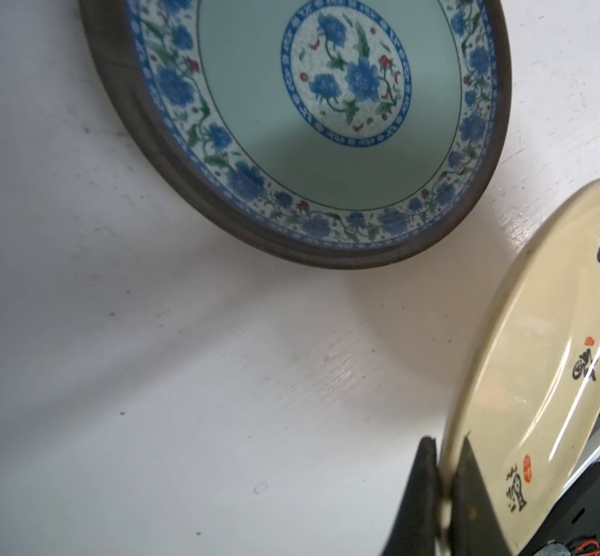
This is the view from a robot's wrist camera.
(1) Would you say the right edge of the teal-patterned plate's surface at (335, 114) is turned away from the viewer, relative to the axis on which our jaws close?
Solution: Yes
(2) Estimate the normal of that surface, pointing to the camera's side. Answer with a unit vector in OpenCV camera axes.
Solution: (0.04, 0.18, -0.98)
